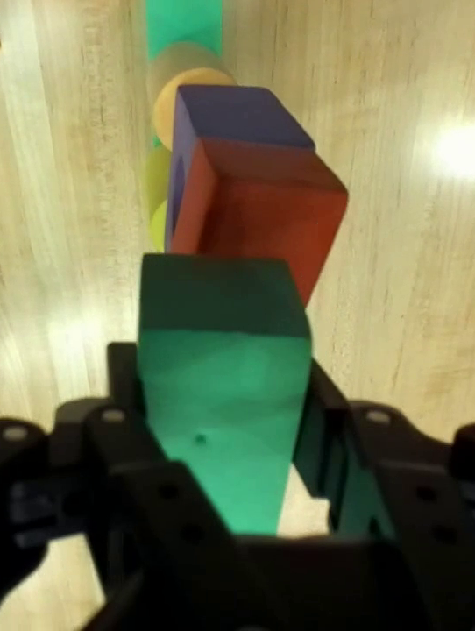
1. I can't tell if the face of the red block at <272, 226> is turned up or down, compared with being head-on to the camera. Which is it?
Down
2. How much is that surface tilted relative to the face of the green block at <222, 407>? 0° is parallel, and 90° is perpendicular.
6 deg
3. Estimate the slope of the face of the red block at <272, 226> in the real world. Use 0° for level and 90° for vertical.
3 deg
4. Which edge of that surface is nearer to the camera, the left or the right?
The left edge
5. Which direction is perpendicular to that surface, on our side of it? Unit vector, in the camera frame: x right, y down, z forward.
(0.11, 0.52, -0.85)
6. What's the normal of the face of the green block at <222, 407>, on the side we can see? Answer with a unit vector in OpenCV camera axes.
(0.13, 0.43, -0.89)
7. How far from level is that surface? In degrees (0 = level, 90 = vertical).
6 deg
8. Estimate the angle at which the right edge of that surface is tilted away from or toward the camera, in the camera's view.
Away from the camera by 7 deg
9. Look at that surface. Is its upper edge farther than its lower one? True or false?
False
